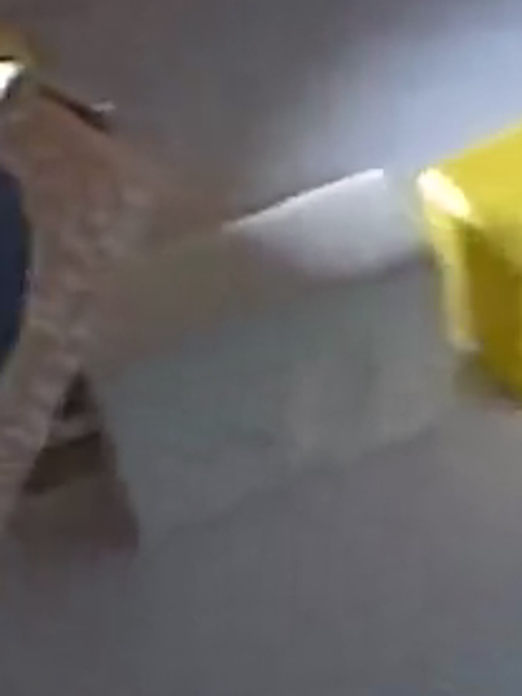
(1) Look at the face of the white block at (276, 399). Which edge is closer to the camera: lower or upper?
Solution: Upper
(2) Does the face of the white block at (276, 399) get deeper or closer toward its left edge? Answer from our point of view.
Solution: Closer
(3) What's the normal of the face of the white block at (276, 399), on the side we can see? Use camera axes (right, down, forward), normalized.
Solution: (0.36, 0.67, -0.65)
